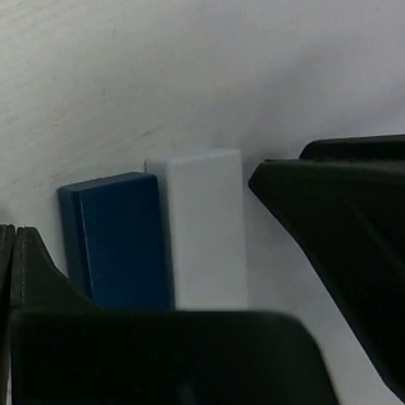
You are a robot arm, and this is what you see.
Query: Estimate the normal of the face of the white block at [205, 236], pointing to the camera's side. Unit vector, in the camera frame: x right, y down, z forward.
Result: [0.66, 0.13, -0.74]
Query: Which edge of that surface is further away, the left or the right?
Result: right
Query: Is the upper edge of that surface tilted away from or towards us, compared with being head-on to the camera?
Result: towards
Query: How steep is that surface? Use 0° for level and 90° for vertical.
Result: 5°
